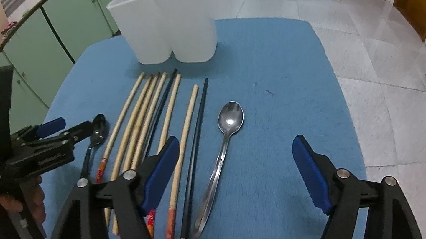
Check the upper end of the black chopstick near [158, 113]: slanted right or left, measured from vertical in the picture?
right

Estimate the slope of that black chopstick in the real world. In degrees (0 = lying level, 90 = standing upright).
1°

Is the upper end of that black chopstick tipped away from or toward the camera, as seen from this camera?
away from the camera

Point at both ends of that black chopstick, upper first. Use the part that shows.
[176, 68] and [143, 158]

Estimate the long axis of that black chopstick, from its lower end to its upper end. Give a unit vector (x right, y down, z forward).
[0.17, -0.86, 0.48]

